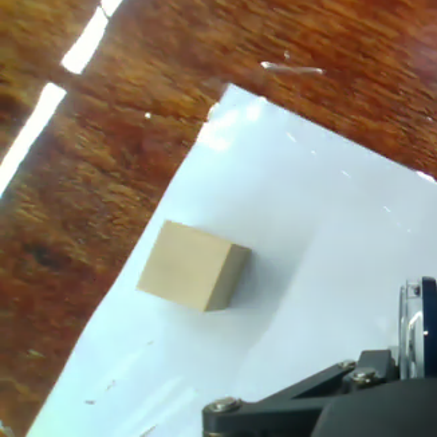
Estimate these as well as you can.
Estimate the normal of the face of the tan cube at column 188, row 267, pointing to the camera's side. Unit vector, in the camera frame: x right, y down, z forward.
x=-0.30, y=-0.09, z=-0.95
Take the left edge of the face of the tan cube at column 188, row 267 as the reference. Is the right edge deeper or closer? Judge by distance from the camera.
closer
